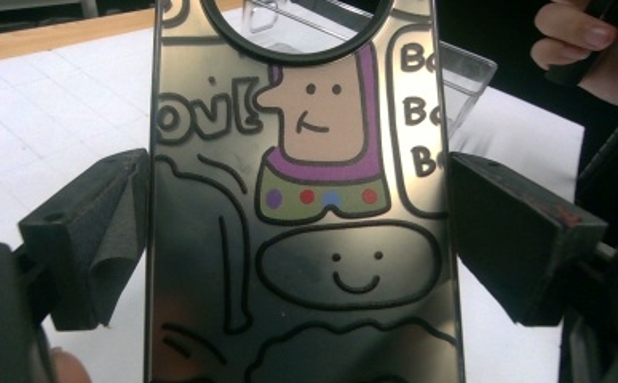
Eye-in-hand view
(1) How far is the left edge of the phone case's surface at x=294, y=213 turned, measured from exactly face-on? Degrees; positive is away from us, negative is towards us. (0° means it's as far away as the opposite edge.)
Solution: -4
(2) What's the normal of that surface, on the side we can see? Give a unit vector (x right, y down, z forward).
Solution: x=0.10, y=-0.10, z=-0.99
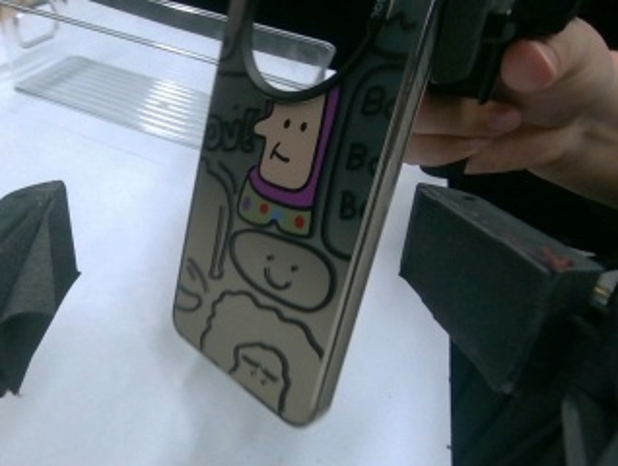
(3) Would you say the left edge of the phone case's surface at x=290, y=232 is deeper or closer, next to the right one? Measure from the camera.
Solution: deeper
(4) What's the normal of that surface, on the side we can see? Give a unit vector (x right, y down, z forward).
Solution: x=-0.45, y=0.04, z=-0.89
